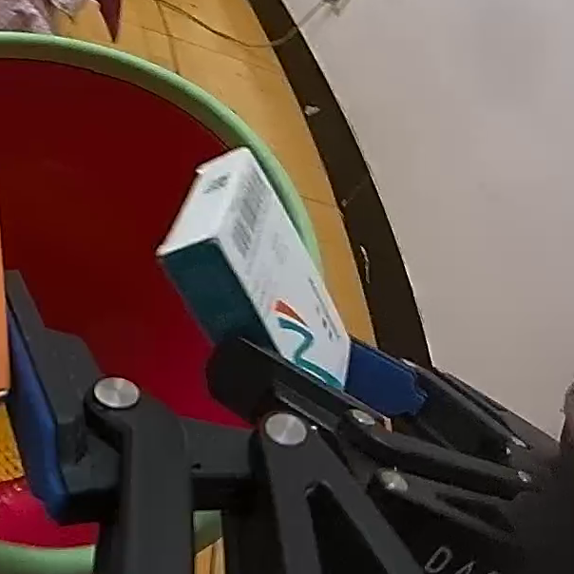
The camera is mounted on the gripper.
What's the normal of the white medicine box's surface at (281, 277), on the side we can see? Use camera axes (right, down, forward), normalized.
(0.89, -0.24, -0.39)
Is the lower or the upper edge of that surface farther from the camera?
The upper edge.
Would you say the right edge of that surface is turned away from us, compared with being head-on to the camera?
Yes.
